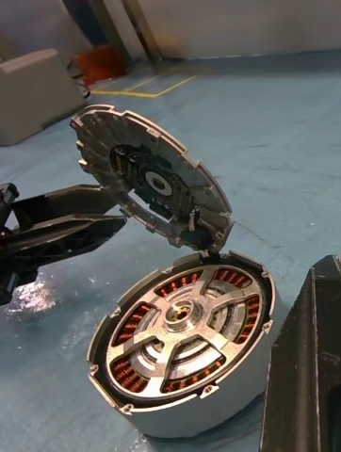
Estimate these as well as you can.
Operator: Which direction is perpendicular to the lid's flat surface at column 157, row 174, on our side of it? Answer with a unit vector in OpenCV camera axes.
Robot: (-0.59, 0.67, -0.44)
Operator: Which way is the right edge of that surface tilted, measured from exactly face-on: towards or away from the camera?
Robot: Towards the camera
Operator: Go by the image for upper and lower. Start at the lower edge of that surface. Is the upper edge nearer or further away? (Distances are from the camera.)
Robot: Nearer
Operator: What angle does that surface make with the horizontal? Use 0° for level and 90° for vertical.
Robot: 87°
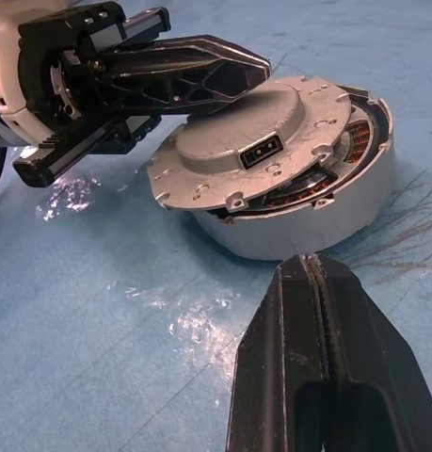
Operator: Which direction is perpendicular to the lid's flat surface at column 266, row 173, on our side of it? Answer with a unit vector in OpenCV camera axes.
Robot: (-0.41, -0.65, -0.64)
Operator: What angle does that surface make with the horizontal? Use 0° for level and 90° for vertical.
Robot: 3°
